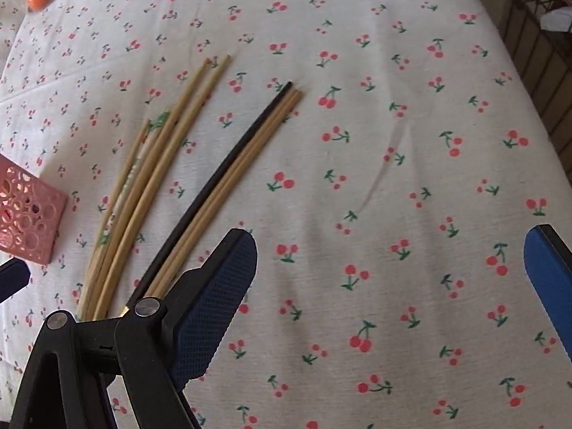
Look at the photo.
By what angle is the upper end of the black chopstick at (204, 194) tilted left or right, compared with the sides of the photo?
36° right.
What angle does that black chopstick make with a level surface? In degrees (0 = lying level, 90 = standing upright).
1°.
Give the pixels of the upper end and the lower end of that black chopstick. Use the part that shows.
(291, 83) and (129, 309)
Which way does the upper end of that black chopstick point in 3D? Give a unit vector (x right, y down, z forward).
(0.58, -0.81, 0.03)
